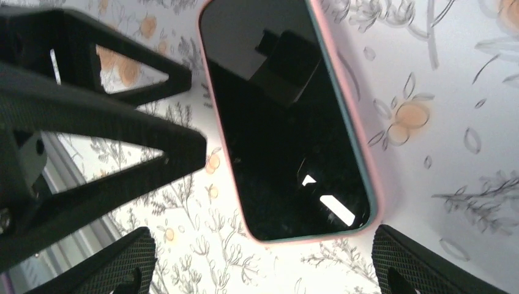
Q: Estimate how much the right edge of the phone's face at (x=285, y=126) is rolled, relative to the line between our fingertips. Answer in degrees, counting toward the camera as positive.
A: 28
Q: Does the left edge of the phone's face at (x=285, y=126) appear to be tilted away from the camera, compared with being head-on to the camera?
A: yes
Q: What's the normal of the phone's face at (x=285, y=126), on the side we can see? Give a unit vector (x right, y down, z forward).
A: [-0.50, -0.02, -0.86]
